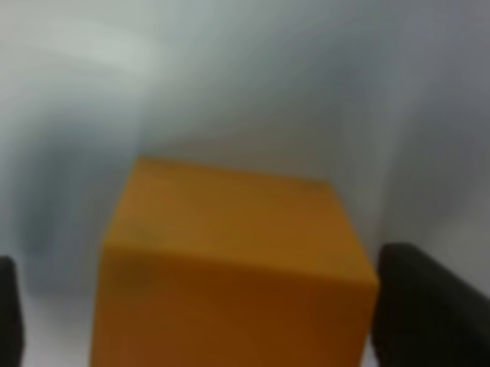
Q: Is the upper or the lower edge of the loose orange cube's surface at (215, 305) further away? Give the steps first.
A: Normal (right, down, forward): x=0.05, y=0.32, z=-0.94
Result: Lower
